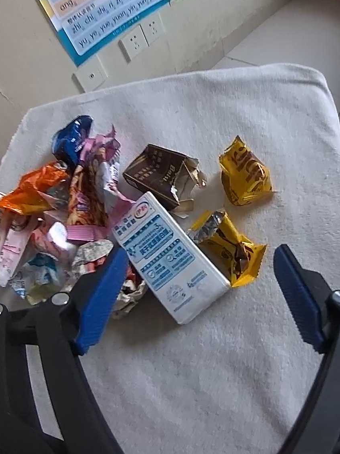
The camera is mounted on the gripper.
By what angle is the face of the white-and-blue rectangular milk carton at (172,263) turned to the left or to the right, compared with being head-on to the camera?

17° left

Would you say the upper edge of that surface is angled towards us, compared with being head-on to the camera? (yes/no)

no

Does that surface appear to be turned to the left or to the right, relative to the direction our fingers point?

left

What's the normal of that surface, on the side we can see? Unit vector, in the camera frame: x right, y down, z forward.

x=-0.29, y=-0.30, z=-0.91

